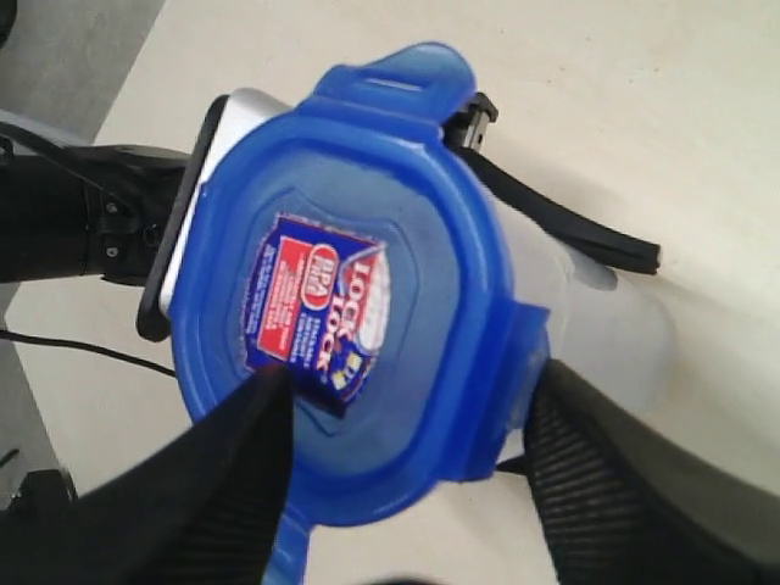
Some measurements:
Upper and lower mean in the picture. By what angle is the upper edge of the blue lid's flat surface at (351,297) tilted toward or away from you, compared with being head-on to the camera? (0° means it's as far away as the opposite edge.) Away from me by 5°
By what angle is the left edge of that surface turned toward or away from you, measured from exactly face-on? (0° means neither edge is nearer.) Away from me by 43°
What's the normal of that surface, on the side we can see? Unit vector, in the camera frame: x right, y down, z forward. x=-0.63, y=-0.07, z=-0.78
